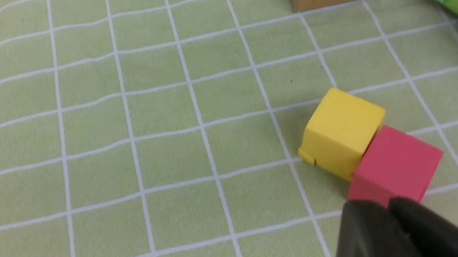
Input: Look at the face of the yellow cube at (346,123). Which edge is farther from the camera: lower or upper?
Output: upper
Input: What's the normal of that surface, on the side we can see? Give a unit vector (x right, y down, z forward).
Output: (-0.04, -0.52, -0.85)
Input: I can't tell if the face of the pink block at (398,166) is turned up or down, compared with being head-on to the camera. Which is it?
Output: up
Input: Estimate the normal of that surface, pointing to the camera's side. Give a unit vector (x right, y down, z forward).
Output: (-0.02, -0.52, -0.85)
